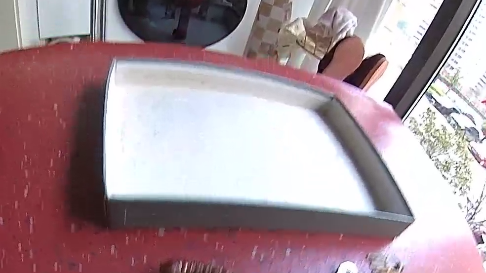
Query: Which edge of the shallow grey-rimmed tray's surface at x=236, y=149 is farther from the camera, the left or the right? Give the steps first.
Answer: Normal (right, down, forward): x=0.31, y=-0.77, z=-0.56
Result: right
